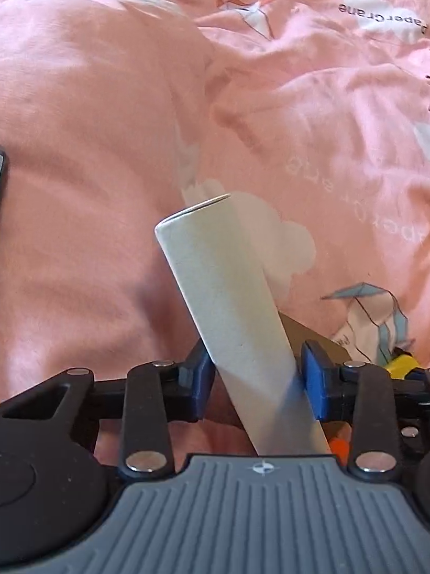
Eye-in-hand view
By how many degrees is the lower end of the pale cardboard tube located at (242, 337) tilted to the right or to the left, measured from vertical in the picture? To the right by 23°
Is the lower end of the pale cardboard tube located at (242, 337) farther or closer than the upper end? Farther
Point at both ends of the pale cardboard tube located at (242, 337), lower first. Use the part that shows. (299, 465) and (190, 207)
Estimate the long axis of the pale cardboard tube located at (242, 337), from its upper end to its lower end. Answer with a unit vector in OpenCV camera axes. [0.38, 0.92, 0.14]
